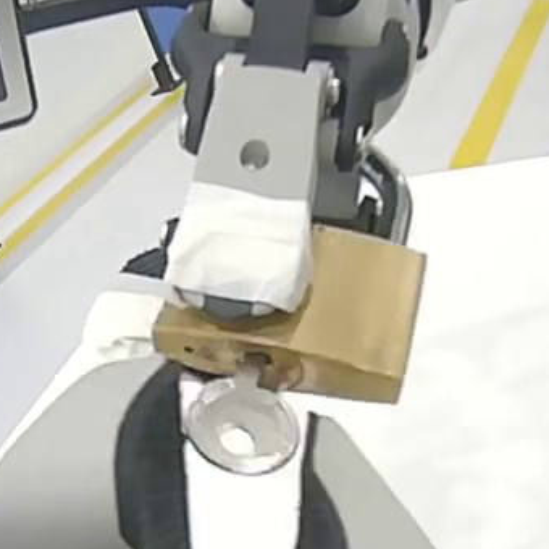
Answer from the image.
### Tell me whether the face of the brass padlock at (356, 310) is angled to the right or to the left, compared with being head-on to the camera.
Right.

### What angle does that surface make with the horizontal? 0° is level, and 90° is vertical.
40 degrees.

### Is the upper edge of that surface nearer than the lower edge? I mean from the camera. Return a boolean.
False

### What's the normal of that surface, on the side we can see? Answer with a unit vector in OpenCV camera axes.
(0.24, -0.58, -0.78)

